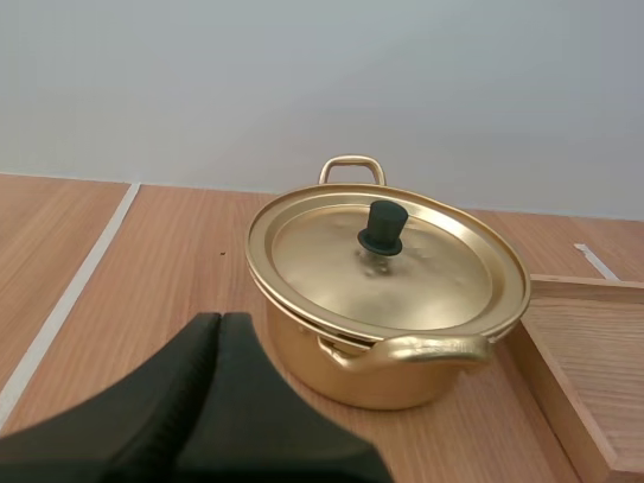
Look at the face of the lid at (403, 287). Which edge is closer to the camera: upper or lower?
lower
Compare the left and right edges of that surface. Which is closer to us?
left
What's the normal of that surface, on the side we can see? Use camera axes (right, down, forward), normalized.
x=0.12, y=-0.84, z=-0.54
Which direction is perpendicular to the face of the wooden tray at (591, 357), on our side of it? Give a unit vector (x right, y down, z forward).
x=0.12, y=-0.83, z=-0.54
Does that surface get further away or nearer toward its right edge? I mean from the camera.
further away
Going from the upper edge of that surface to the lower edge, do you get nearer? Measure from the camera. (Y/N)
Y
